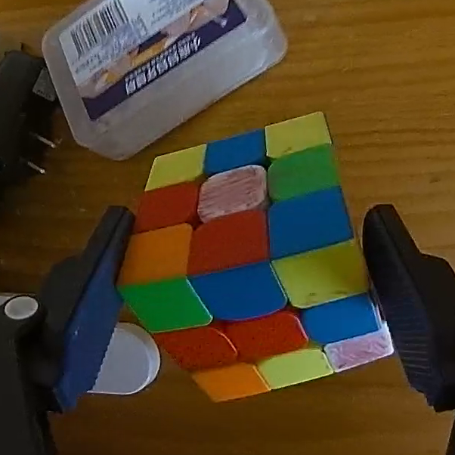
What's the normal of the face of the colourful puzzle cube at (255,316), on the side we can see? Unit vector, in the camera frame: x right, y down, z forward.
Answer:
x=-0.06, y=0.60, z=-0.80
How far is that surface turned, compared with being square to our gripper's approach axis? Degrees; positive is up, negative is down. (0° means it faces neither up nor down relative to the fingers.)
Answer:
-5
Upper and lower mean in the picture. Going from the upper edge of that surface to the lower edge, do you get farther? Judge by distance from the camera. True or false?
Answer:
True.
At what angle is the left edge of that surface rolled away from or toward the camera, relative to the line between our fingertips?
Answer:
1° away.
